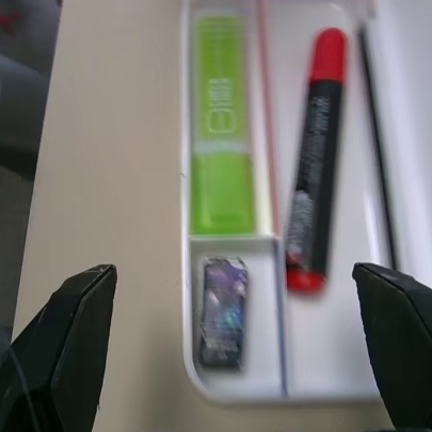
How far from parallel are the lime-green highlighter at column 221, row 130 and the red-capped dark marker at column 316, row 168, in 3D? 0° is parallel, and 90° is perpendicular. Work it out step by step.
Ends: lower column 224, row 233; upper column 217, row 11
Axis, upper to lower (right, down, forward): x=0.03, y=0.94, z=-0.33
Other ends: upper column 331, row 29; lower column 302, row 292
Other axis, lower to upper: x=0.16, y=-0.93, z=0.33
Result: 11°
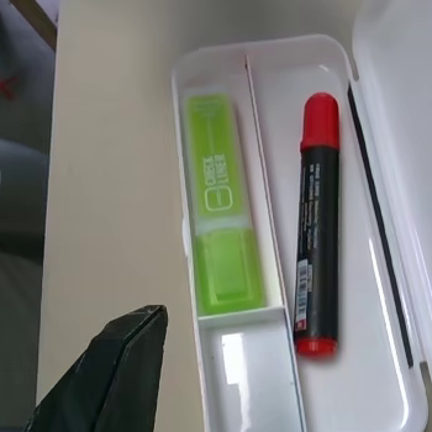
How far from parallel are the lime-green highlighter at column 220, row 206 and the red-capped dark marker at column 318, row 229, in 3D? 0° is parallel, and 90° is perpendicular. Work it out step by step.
Ends: upper column 207, row 92; lower column 233, row 312
Axis, lower to upper (right, down, forward): x=-0.09, y=-0.90, z=0.44
Other ends: upper column 321, row 93; lower column 315, row 357
Other axis, lower to upper: x=0.09, y=-0.90, z=0.43
Result: 10°
